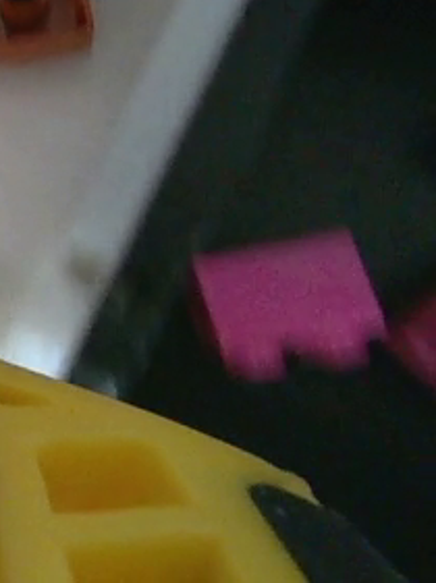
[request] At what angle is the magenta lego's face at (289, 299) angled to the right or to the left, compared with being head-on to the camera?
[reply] To the right by 14°
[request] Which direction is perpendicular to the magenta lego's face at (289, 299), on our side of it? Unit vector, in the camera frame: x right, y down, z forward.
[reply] [0.18, 0.02, -0.98]
